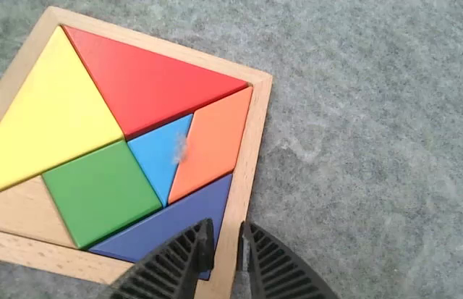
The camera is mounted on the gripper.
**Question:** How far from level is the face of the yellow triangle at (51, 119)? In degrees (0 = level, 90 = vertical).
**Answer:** 6 deg.

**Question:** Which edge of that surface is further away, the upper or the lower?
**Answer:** Upper.

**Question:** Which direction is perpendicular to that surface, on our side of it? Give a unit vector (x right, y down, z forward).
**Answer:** (0.19, -0.51, -0.84)

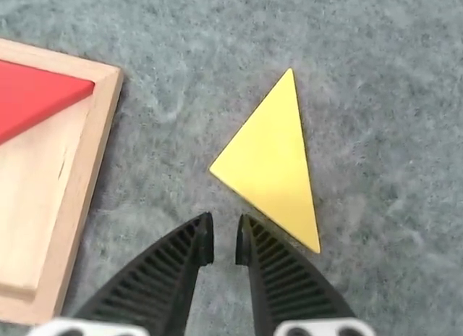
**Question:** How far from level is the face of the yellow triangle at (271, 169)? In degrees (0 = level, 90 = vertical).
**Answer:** 2 deg.

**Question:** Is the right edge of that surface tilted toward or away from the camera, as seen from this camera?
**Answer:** Away.

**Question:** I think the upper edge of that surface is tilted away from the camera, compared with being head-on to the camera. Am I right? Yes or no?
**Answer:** Yes.

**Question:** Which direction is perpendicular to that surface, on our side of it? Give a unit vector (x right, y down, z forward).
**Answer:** (0.09, -0.20, -0.98)

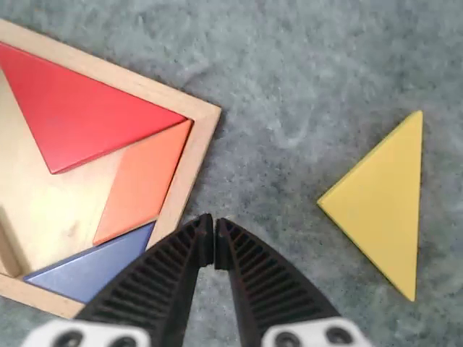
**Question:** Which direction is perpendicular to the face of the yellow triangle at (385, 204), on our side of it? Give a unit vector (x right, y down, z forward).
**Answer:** (0.01, 0.00, -1.00)

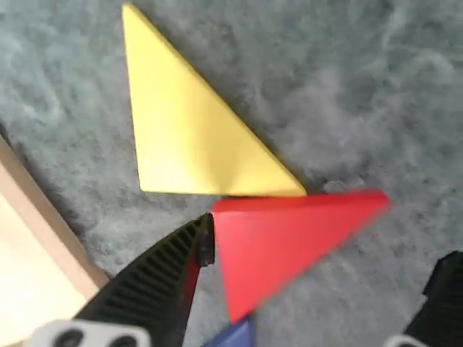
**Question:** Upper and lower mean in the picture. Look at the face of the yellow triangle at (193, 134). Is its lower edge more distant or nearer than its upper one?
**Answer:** More distant.

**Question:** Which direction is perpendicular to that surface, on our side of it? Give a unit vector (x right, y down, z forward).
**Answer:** (-0.05, 0.41, -0.91)

